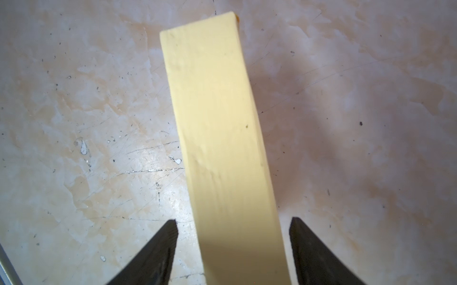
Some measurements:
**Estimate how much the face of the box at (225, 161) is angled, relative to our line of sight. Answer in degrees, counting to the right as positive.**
-6

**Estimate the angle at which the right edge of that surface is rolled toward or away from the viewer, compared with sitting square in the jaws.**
4 degrees toward the viewer

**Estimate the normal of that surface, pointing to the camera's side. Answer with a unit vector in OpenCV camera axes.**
[-0.08, 0.01, -1.00]

